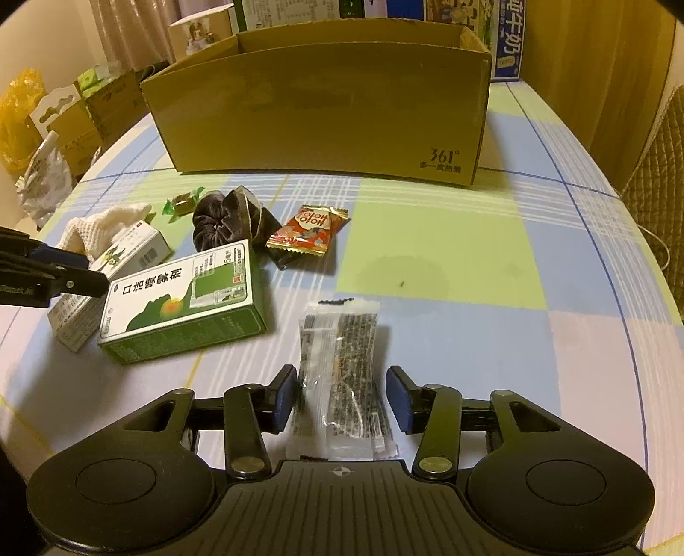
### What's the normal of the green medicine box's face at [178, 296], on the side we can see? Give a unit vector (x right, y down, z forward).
[-0.07, -0.63, -0.78]

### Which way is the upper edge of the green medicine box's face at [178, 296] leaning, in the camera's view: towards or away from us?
Away from us

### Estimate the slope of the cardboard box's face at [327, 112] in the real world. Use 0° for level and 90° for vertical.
88 degrees

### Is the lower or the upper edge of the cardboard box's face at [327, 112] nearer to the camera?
The upper edge

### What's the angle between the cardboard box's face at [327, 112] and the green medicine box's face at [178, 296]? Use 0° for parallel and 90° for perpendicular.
88 degrees

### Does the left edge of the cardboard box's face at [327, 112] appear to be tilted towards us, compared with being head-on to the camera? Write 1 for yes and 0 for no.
0

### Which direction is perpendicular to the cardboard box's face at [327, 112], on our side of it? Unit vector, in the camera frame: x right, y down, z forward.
[-0.24, 0.79, -0.57]

